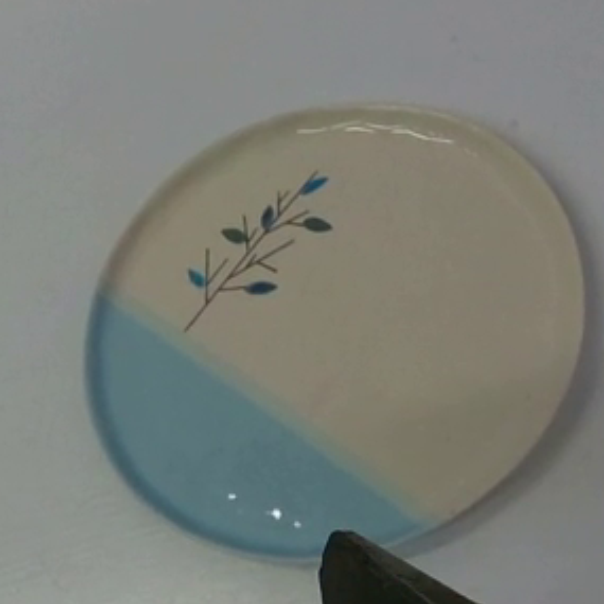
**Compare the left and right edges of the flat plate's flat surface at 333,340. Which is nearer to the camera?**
the right edge

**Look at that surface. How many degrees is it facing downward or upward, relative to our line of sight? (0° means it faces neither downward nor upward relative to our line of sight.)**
upward by 24°

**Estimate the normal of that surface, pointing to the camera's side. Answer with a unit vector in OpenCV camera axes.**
[-0.23, -0.44, -0.87]

